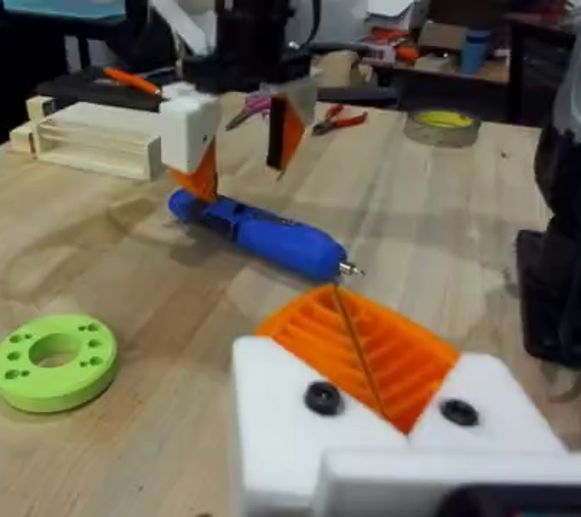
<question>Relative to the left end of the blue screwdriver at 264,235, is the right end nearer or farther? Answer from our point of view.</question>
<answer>nearer</answer>
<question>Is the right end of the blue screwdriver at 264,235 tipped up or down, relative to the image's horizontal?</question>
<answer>down</answer>
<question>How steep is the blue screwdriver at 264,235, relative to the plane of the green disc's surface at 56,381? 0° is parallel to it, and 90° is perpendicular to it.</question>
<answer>2°</answer>
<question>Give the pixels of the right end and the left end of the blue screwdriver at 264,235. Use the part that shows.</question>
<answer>362,274 and 169,197</answer>
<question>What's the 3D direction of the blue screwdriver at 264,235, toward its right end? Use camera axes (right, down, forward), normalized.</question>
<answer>(0.82, 0.34, -0.45)</answer>
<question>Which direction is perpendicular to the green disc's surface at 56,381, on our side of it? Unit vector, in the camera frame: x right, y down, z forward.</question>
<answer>(0.09, -0.84, -0.54)</answer>
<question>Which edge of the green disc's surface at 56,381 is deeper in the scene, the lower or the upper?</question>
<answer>upper</answer>
